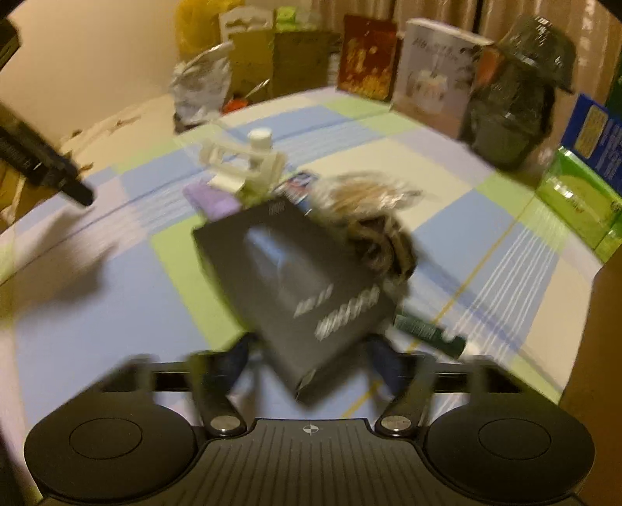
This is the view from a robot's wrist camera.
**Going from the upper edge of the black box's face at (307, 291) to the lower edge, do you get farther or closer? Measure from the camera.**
closer

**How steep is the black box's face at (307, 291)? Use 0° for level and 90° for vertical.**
4°

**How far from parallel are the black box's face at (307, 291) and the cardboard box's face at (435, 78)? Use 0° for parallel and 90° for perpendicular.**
87°

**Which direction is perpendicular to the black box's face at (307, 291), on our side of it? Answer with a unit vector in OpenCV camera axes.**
x=0.01, y=-0.62, z=-0.78

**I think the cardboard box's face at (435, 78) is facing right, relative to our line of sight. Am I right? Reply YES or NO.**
NO

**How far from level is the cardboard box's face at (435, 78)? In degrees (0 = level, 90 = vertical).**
90°

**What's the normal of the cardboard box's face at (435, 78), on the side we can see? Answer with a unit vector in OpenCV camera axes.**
x=-0.69, y=0.52, z=-0.50

